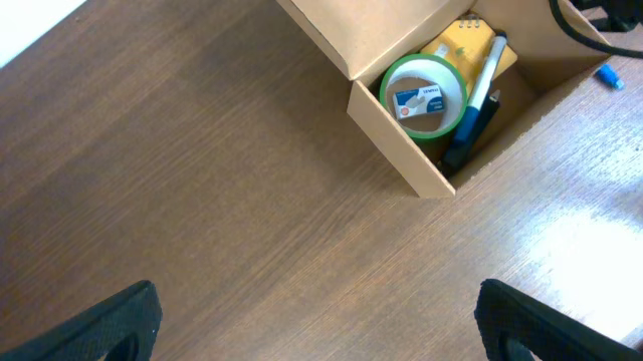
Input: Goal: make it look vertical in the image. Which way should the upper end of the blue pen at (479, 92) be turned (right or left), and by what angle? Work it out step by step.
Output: Ends: upper (503, 32); lower (458, 145)
Result: turn it 22 degrees left
